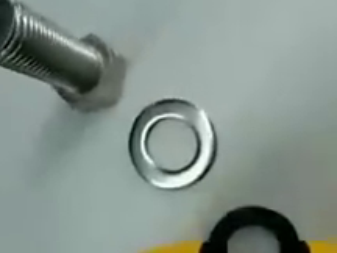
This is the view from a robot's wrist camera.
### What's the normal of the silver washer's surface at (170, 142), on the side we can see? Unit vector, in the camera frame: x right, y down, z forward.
(-0.26, -0.08, -0.96)

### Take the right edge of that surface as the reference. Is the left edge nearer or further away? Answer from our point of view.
further away

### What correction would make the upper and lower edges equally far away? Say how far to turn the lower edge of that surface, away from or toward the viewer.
turn it 2° away from the viewer

